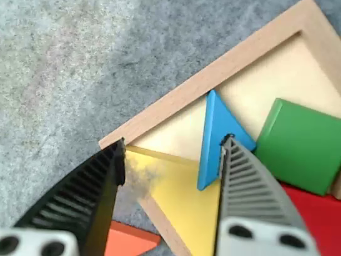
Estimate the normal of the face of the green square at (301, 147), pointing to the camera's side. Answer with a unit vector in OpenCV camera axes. (-0.15, 0.24, -0.96)
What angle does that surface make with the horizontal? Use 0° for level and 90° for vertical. 1°
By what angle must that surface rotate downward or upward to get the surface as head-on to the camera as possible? Turn it 17° up
